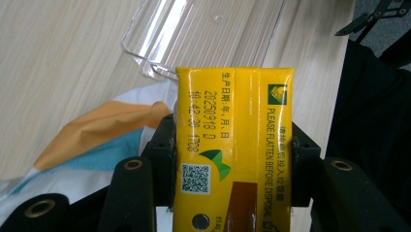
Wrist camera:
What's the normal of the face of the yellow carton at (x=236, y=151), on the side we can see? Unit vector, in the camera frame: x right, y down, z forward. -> x=-0.02, y=-0.02, z=-1.00
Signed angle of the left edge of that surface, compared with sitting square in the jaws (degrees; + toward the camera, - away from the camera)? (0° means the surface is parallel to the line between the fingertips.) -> -1
